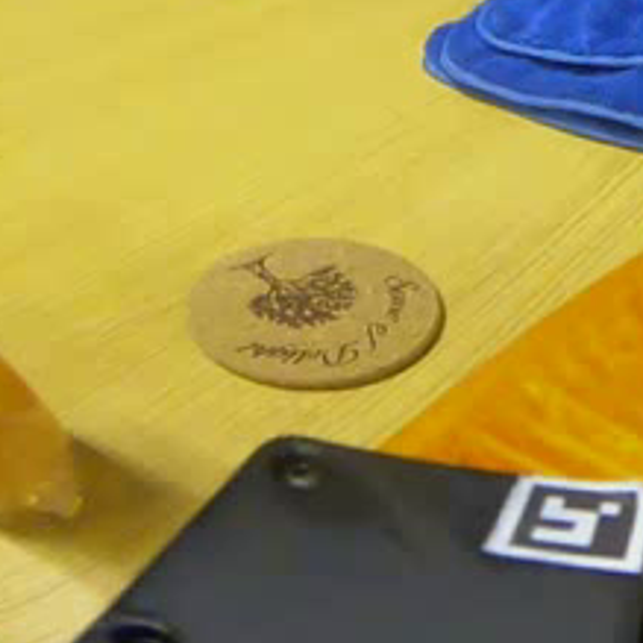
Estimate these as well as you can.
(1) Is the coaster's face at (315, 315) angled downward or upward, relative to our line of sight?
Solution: Upward
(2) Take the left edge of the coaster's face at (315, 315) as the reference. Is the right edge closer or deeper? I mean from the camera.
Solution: Closer
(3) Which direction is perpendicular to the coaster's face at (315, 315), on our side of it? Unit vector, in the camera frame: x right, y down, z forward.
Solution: [-0.18, -0.73, -0.66]
